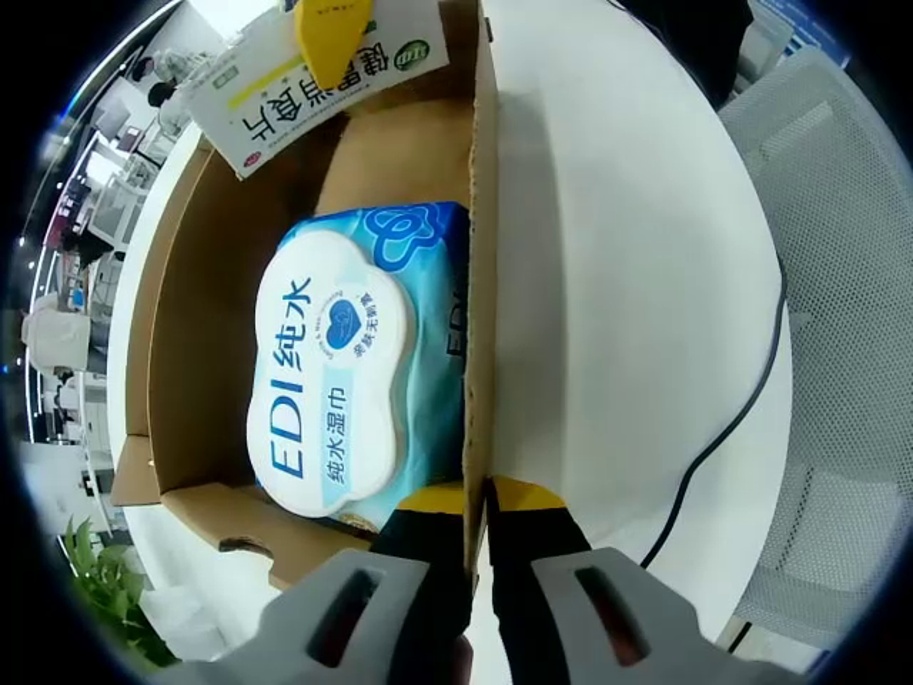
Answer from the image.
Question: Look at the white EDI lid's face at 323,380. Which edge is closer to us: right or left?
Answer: Right.

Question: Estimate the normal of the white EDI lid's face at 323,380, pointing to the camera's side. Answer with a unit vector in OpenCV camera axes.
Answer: (-0.20, -0.11, -0.97)

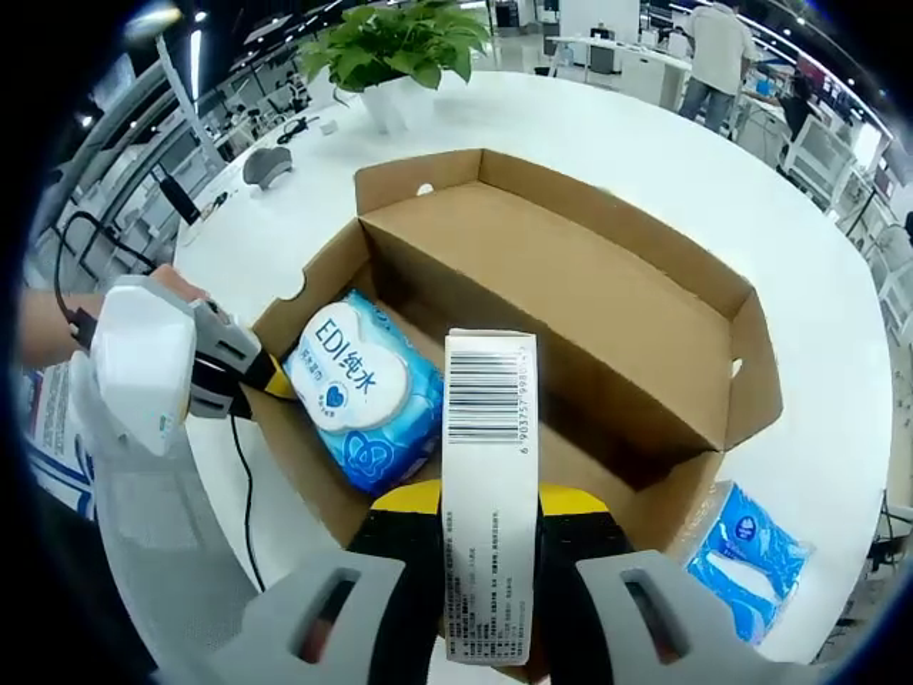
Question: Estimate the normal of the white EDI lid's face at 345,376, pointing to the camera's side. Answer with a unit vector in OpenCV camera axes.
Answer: (-0.22, -0.45, -0.87)

